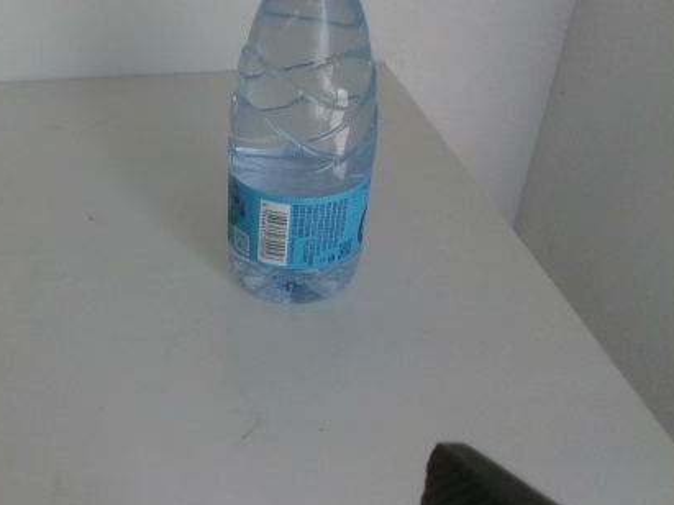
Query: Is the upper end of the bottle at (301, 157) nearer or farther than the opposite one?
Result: Nearer.
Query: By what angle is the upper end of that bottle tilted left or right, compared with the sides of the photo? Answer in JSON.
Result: {"direction": "right", "degrees": 5}
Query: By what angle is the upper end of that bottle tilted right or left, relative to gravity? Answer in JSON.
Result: {"direction": "left", "degrees": 1}
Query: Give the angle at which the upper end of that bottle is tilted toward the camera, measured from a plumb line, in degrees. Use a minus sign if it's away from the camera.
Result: -13
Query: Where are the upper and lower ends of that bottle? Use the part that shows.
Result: (314, 0) and (289, 301)
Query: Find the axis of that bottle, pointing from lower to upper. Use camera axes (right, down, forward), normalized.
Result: [0.09, -0.93, -0.35]
